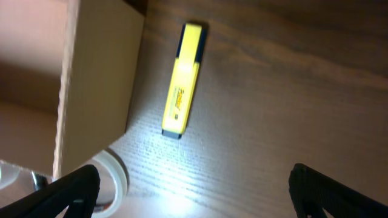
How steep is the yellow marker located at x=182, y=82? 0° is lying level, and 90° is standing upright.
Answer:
1°.
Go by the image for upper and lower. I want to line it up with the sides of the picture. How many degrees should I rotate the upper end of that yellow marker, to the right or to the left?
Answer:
Turn it 13° to the left.
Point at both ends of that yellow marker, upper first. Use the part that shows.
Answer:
x=196, y=24 and x=170, y=137
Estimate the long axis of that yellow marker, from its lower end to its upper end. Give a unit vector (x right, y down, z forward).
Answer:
[0.24, -0.94, -0.24]
